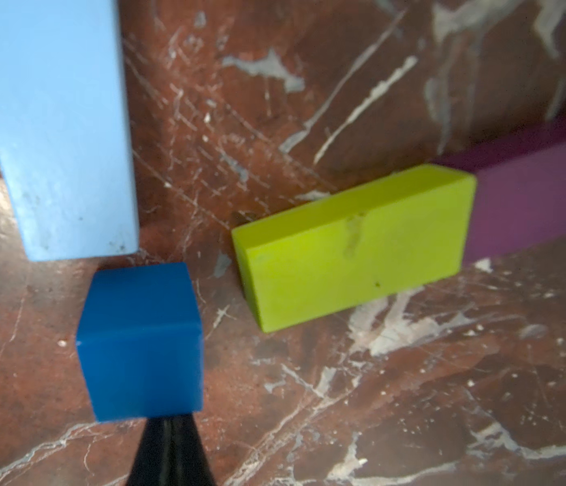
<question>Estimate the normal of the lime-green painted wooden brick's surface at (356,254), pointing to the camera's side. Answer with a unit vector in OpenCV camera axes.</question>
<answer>x=0.40, y=0.44, z=-0.80</answer>
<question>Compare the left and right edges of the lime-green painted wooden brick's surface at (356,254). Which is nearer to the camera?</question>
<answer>the left edge</answer>
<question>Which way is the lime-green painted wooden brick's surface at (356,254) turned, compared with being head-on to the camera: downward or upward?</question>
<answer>down</answer>
